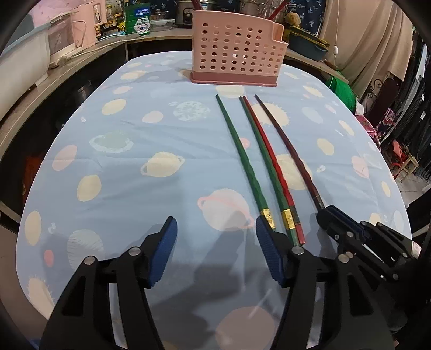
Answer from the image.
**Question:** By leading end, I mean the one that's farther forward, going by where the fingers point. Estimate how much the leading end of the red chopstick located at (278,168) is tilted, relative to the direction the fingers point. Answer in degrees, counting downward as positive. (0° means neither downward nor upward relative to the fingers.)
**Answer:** -41

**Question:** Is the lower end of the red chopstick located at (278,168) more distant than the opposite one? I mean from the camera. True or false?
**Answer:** False

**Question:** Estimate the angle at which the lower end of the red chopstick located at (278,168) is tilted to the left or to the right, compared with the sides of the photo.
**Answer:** Right by 22°

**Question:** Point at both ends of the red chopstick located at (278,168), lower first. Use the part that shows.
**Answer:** (303,244) and (243,96)

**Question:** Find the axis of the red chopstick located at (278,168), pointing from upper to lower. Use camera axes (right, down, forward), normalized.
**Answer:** (0.14, 0.83, -0.54)

